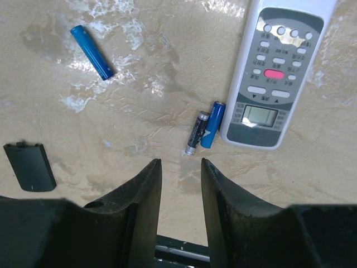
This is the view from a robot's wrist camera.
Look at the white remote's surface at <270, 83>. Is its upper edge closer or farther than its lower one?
Closer
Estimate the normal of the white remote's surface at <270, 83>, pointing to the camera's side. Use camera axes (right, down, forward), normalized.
[-0.06, 0.44, -0.90]
